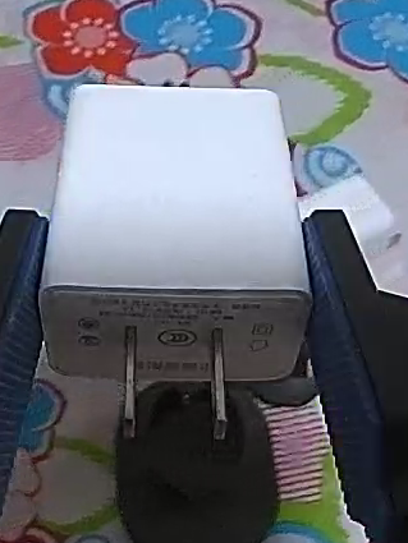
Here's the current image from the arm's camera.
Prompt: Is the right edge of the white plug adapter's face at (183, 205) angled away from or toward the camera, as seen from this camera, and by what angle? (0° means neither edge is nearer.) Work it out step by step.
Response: Normal (right, down, forward): x=0.05, y=-0.57, z=-0.82
Result: away from the camera by 2°

